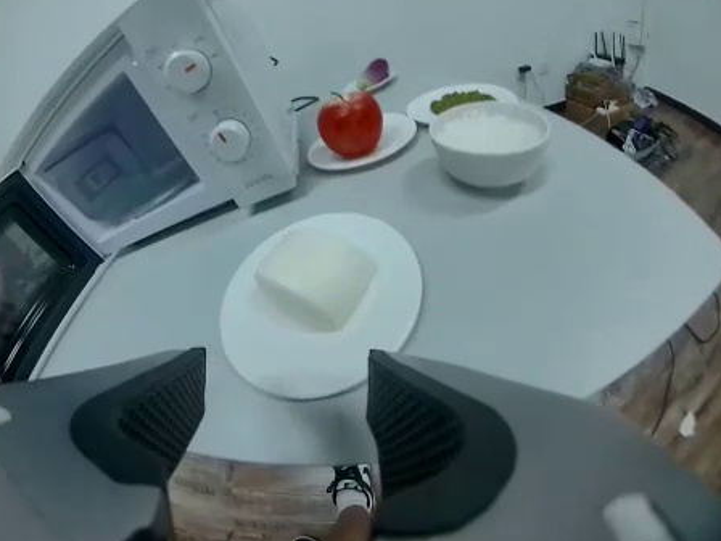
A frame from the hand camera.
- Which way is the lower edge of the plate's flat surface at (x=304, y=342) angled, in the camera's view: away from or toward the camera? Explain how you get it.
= Normal (right, down, forward): [-0.20, -0.57, -0.80]
Result: toward
